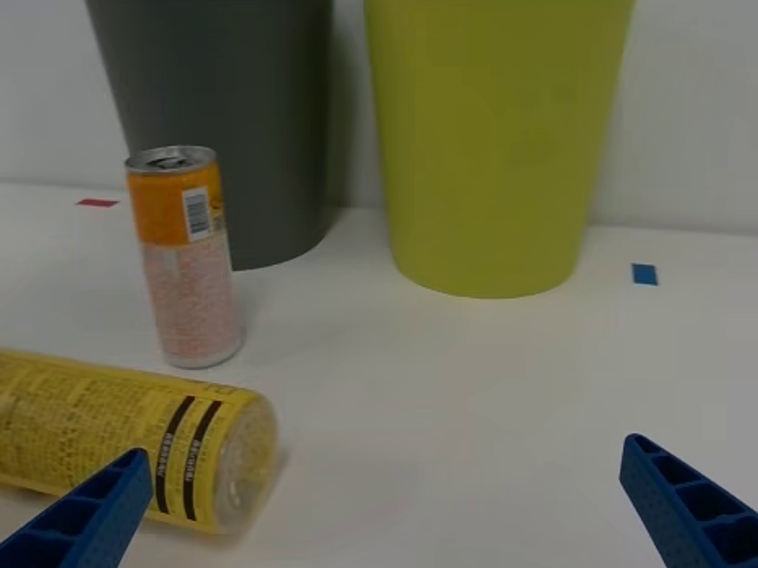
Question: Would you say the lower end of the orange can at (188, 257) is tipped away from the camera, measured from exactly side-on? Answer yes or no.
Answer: yes

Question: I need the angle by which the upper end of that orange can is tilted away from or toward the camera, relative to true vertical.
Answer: 1° toward

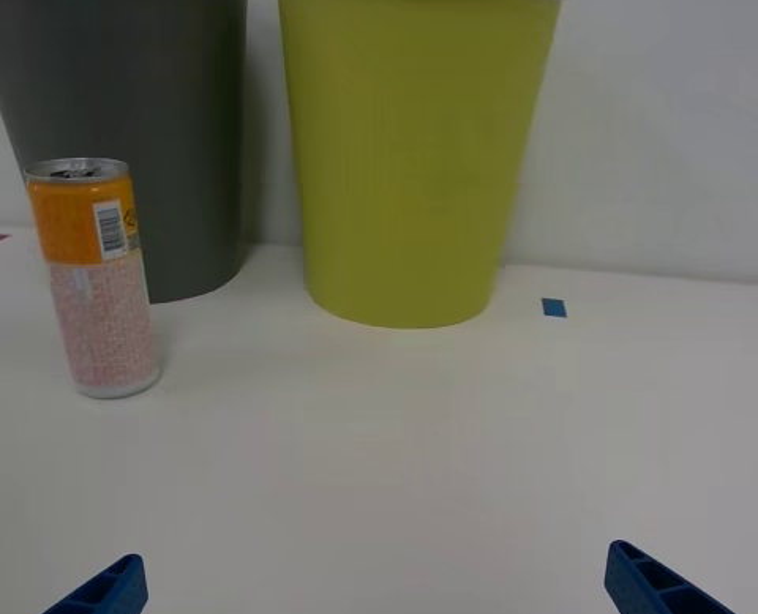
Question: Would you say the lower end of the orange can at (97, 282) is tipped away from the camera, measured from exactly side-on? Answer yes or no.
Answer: yes

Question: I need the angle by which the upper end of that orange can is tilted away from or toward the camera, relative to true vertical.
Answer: 0°

